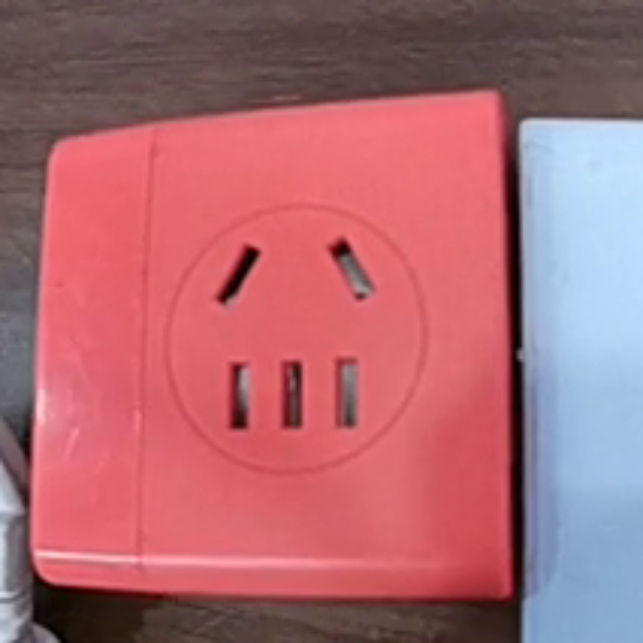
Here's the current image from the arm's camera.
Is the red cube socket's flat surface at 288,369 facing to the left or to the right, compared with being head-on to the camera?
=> Left.
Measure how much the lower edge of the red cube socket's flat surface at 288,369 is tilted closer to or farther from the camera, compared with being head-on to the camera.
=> Closer by 9 degrees.
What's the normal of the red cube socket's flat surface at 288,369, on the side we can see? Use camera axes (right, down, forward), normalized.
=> (-0.27, -0.20, -0.94)
